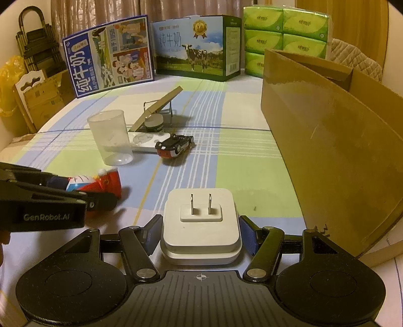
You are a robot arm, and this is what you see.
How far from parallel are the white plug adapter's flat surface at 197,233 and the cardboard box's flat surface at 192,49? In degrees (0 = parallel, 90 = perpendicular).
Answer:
88 deg
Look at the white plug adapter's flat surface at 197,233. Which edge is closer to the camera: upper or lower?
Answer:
lower
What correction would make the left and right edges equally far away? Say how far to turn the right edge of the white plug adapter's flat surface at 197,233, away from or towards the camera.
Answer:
turn it 1 deg away from the camera
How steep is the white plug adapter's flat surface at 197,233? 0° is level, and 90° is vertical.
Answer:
2 deg
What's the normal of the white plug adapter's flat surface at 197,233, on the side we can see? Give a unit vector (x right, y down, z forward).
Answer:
[0.00, -0.76, -0.65]
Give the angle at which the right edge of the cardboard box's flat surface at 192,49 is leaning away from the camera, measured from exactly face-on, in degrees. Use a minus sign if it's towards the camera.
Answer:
-36
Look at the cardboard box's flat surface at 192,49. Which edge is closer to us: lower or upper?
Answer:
upper
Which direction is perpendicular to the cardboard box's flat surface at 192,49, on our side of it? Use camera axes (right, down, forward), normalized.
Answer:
[-0.55, 0.57, -0.61]
